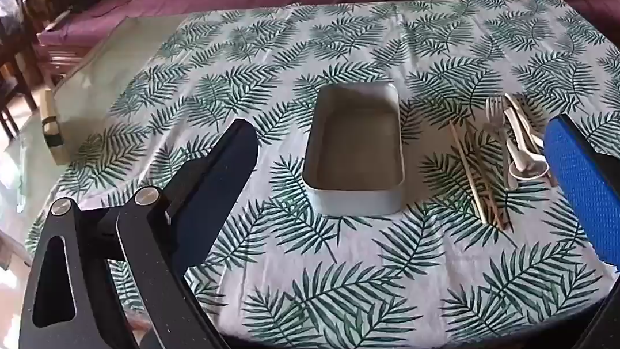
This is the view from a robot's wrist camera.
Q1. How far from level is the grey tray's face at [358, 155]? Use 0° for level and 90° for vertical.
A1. 1 degree

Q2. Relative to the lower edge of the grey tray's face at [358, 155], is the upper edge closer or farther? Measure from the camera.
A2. farther

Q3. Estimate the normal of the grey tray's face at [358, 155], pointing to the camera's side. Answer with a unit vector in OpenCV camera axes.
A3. (-0.16, -0.62, -0.77)

